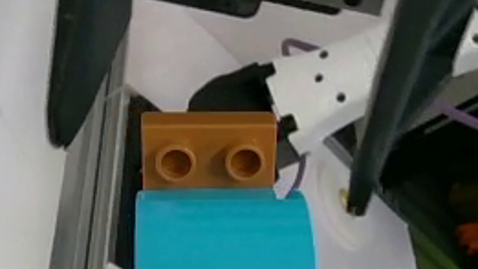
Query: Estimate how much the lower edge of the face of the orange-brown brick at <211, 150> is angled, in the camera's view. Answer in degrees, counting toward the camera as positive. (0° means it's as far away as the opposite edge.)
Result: -3
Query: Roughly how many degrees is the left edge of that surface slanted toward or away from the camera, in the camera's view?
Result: 3° away
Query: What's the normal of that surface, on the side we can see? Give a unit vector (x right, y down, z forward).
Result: [-0.02, 0.02, -1.00]
